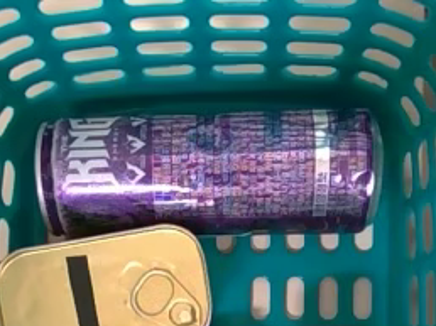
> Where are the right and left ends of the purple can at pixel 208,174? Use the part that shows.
380,177 and 37,173
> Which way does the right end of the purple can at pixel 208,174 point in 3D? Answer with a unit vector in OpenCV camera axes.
(1.00, 0.02, 0.00)
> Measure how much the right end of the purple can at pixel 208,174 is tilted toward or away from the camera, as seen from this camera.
1 degree toward
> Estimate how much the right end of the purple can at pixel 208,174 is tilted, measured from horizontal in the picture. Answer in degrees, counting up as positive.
-1
